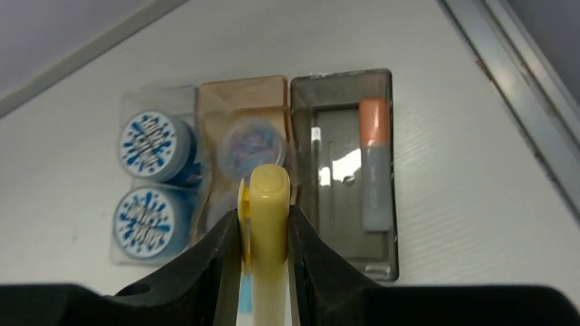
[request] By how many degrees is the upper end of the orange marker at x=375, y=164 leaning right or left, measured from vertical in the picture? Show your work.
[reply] Ends: upper x=372, y=97; lower x=377, y=230
Result: left by 2°
